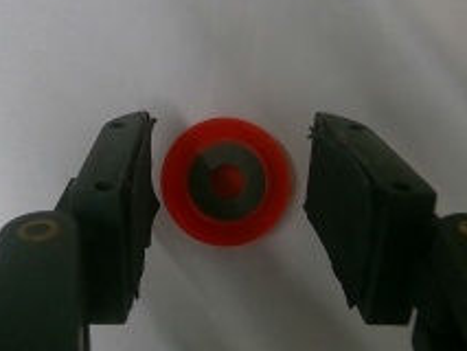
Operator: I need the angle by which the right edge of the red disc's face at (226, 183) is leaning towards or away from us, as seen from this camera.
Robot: 2° away
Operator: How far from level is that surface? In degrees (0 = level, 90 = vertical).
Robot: 3°
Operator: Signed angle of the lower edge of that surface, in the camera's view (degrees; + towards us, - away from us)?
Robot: -1
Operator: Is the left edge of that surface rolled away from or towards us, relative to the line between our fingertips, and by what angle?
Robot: 2° away
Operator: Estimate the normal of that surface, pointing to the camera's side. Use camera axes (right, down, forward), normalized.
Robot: (0.06, 0.00, -1.00)
